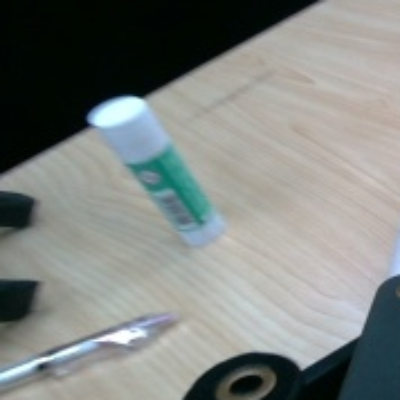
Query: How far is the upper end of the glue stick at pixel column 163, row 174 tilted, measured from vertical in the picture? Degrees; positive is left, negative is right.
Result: 35
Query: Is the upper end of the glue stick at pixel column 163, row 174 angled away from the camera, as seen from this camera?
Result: no
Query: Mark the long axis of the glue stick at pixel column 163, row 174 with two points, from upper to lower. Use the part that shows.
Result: column 111, row 100 and column 210, row 241
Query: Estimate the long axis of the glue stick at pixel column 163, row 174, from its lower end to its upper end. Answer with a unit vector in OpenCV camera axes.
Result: x=-0.41, y=-0.70, z=-0.58
